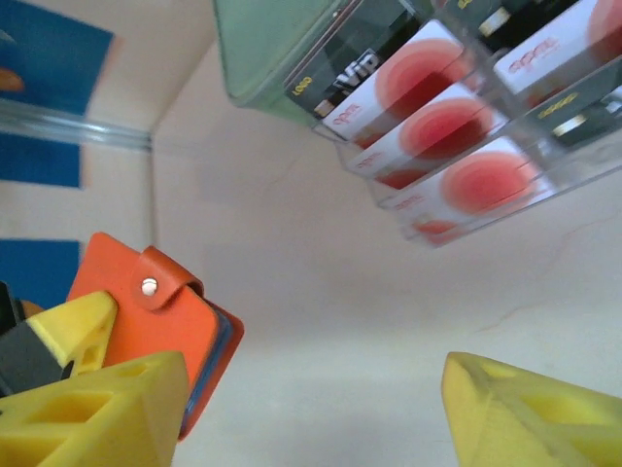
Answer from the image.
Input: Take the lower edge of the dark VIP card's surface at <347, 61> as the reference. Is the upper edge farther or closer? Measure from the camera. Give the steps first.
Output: Normal (right, down, forward): x=-0.20, y=0.75, z=-0.63
Result: Closer
